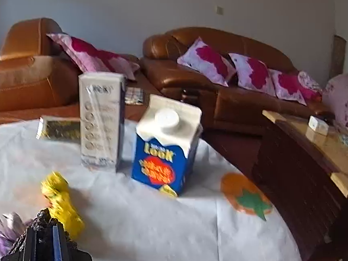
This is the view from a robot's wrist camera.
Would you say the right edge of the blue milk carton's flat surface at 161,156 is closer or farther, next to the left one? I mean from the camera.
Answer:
Closer.
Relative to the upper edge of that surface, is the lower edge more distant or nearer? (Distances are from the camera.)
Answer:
More distant.
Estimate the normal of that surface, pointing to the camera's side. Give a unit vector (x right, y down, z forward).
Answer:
x=-0.30, y=0.31, z=-0.90
